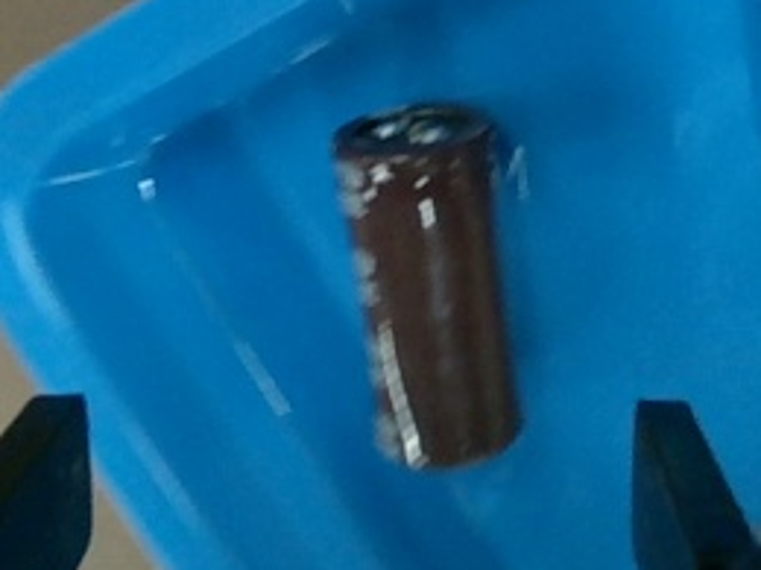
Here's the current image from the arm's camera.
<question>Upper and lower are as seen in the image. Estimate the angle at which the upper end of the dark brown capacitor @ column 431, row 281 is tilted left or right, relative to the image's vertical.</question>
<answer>Left by 7°</answer>
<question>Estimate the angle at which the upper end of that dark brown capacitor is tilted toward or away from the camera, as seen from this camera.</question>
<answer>Toward by 25°</answer>
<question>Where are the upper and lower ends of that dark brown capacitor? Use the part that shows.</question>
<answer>column 409, row 106 and column 454, row 465</answer>
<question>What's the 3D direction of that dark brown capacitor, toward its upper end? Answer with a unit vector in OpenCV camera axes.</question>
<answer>(-0.13, -0.91, -0.40)</answer>
